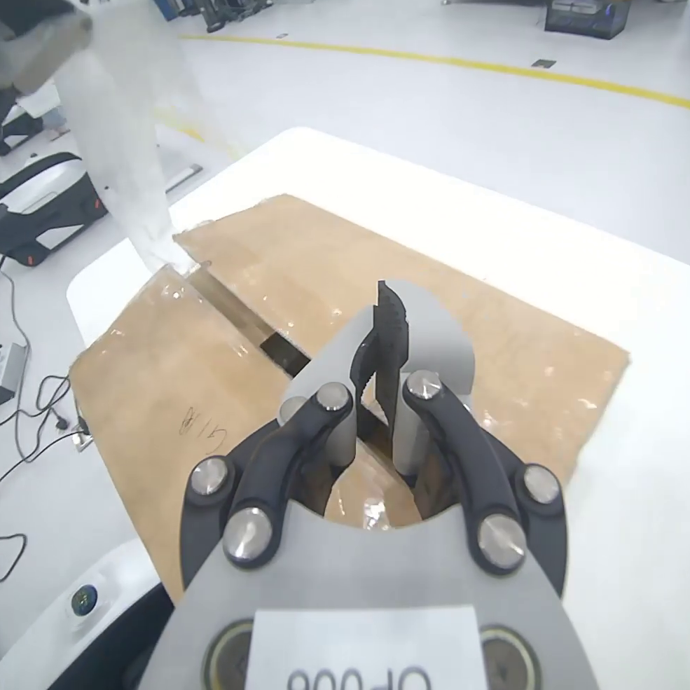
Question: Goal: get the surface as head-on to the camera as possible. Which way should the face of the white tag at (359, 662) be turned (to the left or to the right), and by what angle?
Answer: Turn it right by 2°

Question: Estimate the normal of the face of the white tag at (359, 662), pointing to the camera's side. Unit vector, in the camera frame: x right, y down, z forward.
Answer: x=-0.07, y=-0.68, z=-0.73

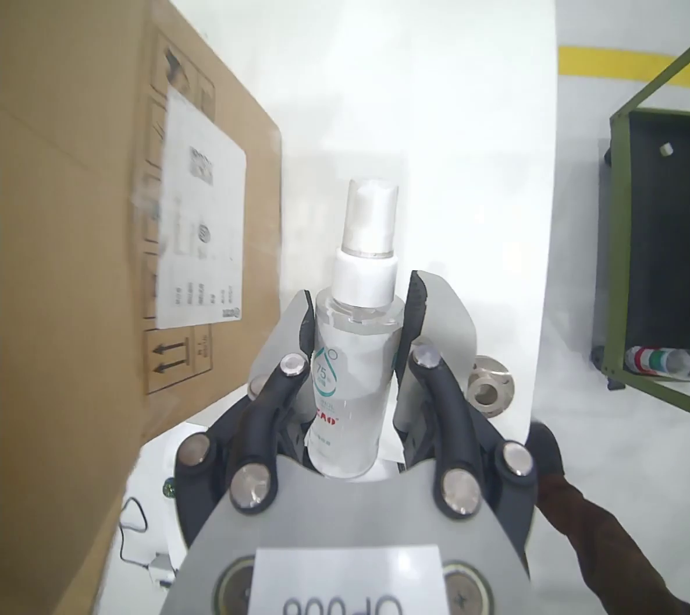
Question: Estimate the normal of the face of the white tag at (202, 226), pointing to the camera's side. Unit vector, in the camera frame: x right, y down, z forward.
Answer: x=0.97, y=0.02, z=-0.22

